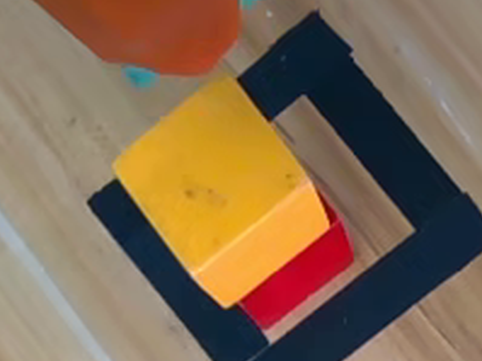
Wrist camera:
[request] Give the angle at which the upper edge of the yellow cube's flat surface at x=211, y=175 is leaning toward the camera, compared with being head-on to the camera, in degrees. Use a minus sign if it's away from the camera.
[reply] -24
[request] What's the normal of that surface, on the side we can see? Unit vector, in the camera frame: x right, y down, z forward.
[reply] (-0.22, -0.40, -0.89)
